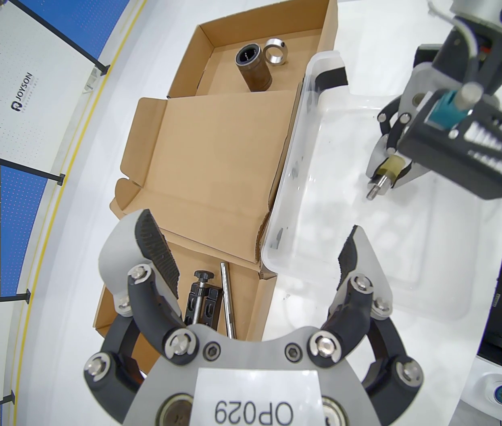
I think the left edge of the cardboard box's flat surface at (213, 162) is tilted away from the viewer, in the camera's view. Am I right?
Yes.

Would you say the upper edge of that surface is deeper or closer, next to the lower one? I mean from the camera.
Deeper.

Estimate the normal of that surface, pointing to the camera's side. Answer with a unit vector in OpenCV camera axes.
(-0.39, -0.16, -0.91)

